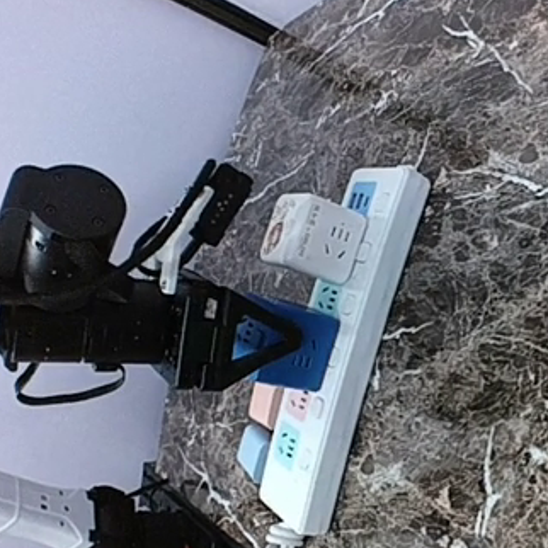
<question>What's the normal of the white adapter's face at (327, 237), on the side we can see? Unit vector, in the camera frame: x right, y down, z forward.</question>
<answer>(0.42, 0.12, -0.90)</answer>
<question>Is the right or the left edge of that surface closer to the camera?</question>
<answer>left</answer>
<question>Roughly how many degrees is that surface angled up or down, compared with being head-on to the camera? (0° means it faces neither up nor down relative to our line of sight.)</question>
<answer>down by 5 degrees</answer>
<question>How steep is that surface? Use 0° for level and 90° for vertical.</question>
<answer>89 degrees</answer>
